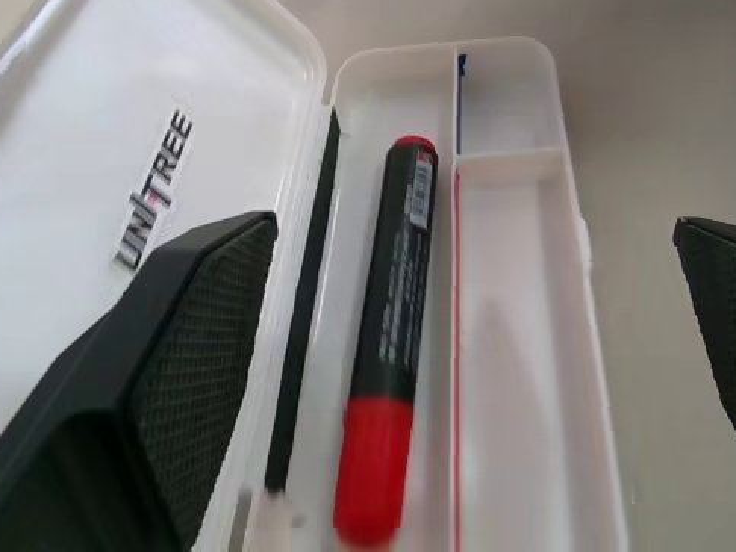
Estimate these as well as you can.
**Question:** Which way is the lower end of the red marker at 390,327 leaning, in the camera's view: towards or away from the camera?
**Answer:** towards

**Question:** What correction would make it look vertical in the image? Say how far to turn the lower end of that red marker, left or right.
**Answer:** turn it 8 degrees right

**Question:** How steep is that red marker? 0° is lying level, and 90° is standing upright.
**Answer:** 4 degrees

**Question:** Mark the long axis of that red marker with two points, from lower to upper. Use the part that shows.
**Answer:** 361,545 and 416,136

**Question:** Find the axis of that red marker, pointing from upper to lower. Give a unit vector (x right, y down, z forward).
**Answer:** [-0.14, 0.88, -0.46]

